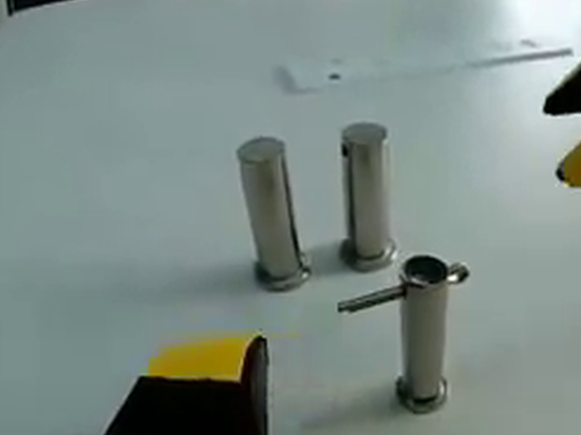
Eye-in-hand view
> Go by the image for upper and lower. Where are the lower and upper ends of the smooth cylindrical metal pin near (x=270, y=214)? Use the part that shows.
(x=288, y=289) and (x=256, y=138)
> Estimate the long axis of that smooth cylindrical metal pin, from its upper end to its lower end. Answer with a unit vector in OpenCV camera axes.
(0.14, 0.80, 0.59)
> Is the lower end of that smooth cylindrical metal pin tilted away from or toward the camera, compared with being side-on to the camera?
away
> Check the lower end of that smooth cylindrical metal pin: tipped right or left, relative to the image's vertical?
right
